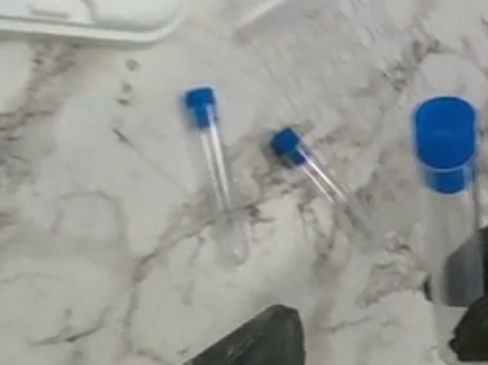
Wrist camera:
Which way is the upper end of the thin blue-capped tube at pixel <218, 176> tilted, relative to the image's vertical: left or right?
left
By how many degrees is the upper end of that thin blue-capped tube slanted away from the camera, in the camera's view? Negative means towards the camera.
4
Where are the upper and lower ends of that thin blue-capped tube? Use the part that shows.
<198, 87> and <238, 263>
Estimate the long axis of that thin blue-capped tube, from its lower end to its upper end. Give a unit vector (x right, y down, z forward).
(-0.21, -0.98, 0.06)
